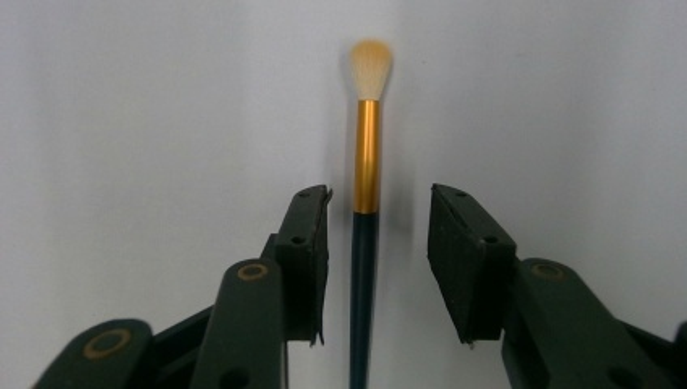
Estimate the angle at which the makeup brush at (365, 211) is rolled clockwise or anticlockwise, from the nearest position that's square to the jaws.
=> Clockwise by 1 deg
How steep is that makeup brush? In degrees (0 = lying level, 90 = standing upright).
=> 2 deg
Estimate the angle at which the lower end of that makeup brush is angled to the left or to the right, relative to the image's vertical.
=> Left by 2 deg
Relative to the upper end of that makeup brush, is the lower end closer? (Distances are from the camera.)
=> No
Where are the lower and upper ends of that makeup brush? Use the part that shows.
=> (358, 388) and (371, 41)
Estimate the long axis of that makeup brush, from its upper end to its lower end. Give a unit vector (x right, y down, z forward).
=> [-0.02, 0.97, 0.22]
